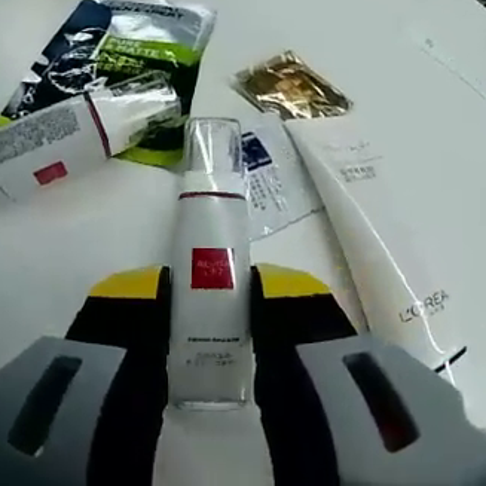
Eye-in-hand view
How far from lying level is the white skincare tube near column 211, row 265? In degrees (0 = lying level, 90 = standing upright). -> 6°
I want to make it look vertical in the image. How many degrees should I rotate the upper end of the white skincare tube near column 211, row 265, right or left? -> turn it left by 1°
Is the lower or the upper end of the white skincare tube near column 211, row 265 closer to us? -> lower
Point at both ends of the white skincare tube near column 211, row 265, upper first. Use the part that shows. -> column 214, row 119 and column 207, row 408
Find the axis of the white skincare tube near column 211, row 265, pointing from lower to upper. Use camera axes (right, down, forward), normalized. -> x=-0.04, y=-0.91, z=0.41
